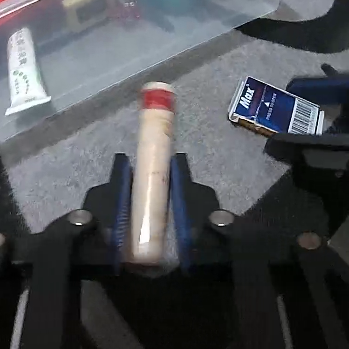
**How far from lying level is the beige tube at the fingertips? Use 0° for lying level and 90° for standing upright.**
2 deg.

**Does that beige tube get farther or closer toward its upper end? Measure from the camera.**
Farther.

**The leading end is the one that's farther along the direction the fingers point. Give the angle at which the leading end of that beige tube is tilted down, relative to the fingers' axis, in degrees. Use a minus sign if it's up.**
-41

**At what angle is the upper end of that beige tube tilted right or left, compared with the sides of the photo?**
Right by 4 deg.

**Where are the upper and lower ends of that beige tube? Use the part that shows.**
(159,82) and (145,264)

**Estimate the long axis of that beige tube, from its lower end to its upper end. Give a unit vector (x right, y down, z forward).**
x=0.04, y=-0.96, z=0.29

